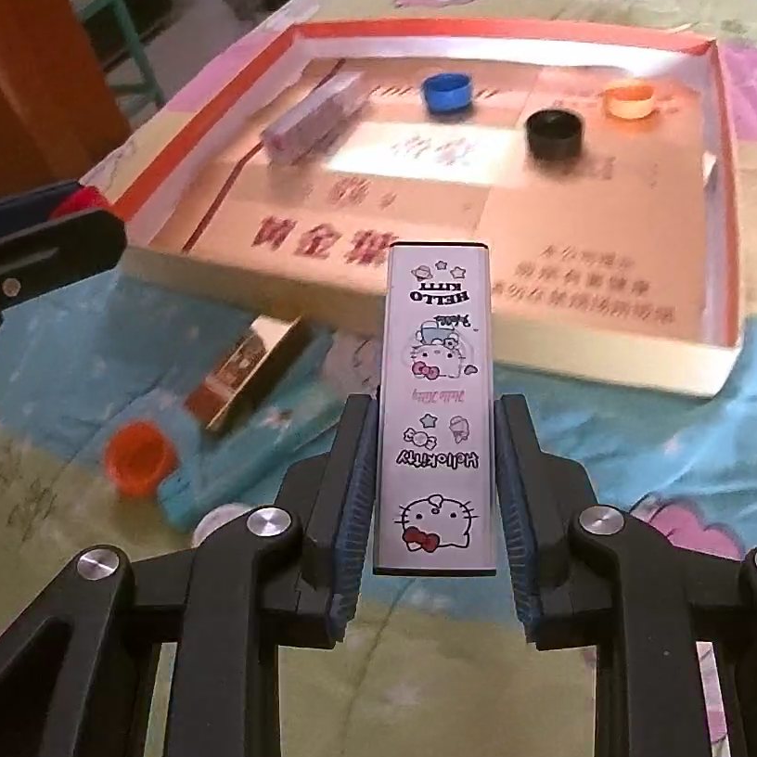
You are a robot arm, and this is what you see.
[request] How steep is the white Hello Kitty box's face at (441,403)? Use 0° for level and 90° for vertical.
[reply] 12°
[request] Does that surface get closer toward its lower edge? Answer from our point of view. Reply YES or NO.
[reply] YES
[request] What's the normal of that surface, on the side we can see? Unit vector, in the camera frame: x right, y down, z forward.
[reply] x=-0.10, y=-0.37, z=-0.93
